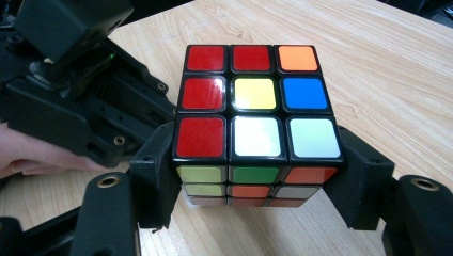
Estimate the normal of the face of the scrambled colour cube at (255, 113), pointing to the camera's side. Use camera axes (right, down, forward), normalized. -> (0.00, -0.46, -0.89)
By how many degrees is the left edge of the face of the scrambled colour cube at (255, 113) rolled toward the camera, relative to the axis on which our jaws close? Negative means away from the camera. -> 0
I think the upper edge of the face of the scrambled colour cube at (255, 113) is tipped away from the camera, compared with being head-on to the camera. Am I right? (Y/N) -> Y
